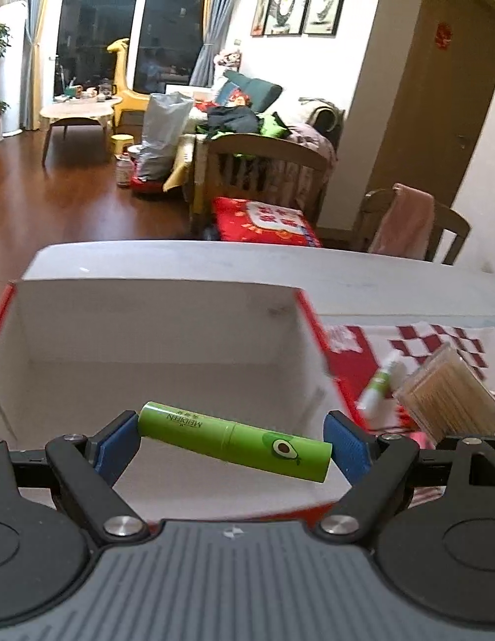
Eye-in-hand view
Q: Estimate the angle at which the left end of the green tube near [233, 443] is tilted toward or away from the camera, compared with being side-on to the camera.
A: Away by 12 degrees.
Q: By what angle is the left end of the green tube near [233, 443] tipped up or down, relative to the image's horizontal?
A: Up by 14 degrees.
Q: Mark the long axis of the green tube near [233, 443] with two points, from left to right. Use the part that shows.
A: [137, 415] and [329, 464]
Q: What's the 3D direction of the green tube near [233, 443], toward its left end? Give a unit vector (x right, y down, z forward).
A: x=-0.96, y=-0.17, z=0.23
